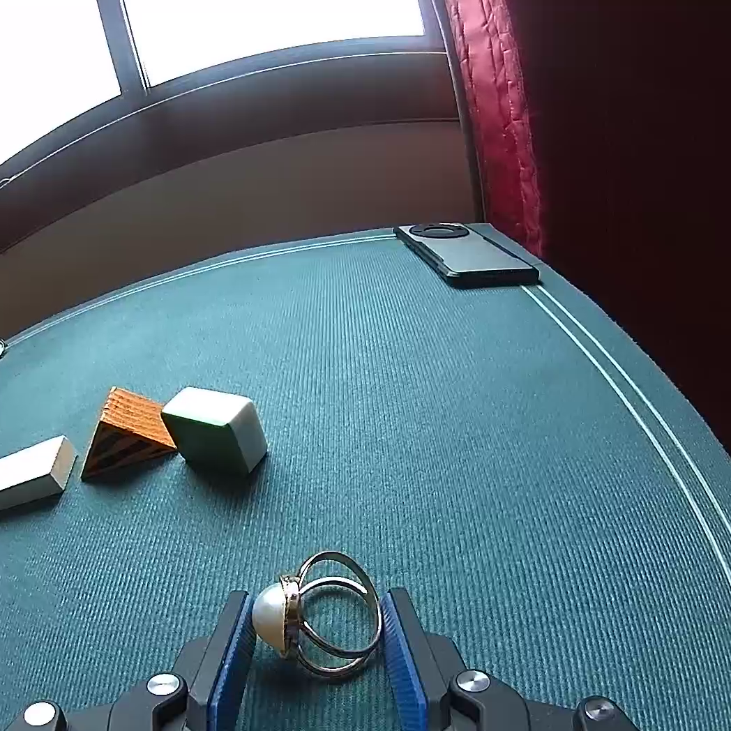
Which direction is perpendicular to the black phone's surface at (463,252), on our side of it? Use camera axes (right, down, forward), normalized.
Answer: (-0.09, -0.84, -0.53)
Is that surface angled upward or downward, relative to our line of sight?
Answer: up
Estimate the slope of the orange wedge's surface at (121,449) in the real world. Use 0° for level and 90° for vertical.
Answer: 88 degrees
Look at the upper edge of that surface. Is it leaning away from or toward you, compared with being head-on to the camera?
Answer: toward
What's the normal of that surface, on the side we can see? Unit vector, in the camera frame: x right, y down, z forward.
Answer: (0.24, 0.47, -0.85)
